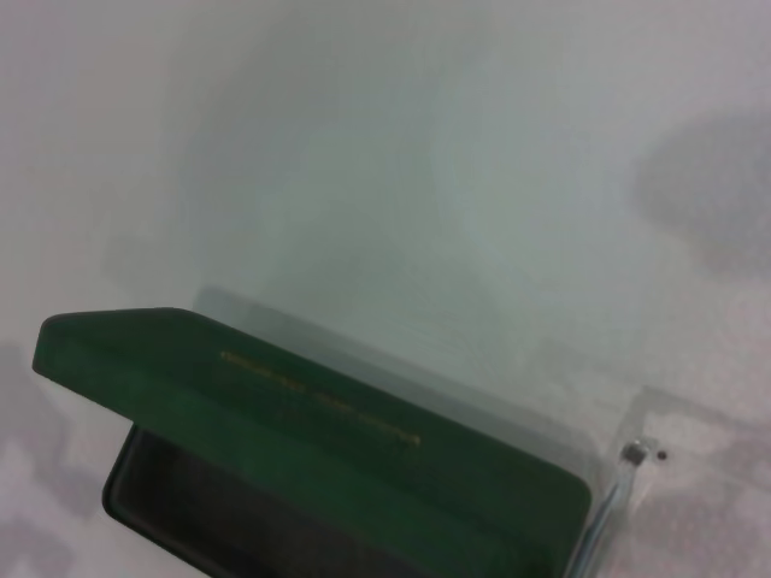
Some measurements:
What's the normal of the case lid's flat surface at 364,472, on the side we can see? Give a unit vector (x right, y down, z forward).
[0.29, -0.94, -0.19]
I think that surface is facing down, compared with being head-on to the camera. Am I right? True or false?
False
